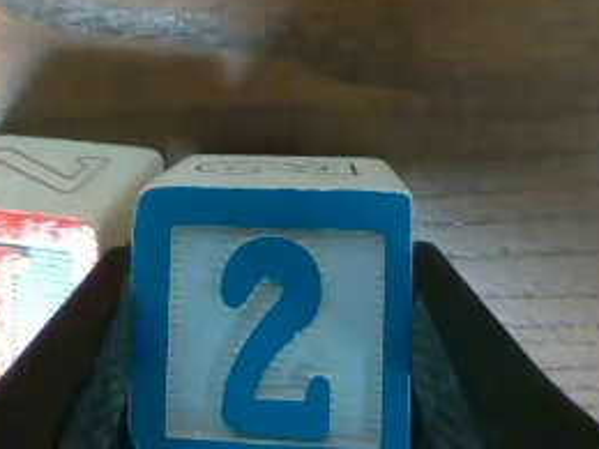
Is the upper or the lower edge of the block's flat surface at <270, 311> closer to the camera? the upper edge
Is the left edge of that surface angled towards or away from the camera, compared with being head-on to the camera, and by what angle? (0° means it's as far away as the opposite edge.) away from the camera by 4 degrees
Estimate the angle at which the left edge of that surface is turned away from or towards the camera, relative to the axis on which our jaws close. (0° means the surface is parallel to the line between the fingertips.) away from the camera by 4 degrees
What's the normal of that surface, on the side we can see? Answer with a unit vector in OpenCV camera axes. x=-0.03, y=0.21, z=-0.98
